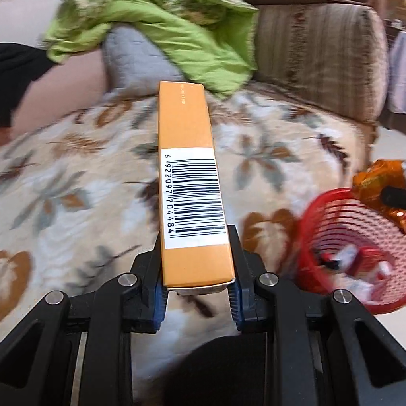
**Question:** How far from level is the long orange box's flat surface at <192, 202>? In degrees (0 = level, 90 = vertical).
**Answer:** 23°.

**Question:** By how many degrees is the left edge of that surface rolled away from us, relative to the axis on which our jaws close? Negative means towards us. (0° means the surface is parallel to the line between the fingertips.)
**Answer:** -2

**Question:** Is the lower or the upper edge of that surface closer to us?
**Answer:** Lower.

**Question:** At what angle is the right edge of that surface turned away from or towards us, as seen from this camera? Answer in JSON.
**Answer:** {"direction": "away", "degrees": 2}

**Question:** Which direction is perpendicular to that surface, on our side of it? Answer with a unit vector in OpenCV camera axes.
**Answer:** (0.07, -0.41, -0.91)

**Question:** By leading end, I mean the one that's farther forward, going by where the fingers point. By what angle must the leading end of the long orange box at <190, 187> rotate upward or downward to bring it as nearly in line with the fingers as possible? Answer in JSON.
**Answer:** {"turn": "down", "degrees": 43}

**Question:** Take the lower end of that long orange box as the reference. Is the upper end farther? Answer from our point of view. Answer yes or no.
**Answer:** Yes.

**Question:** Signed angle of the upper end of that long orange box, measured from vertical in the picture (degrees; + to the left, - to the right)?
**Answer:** 5

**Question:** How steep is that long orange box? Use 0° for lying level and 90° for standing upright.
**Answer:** 23°.

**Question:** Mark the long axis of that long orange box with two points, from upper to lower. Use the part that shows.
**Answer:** <181, 80> and <201, 294>

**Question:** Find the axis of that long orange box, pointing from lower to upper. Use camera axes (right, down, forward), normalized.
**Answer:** (-0.10, -0.91, 0.40)

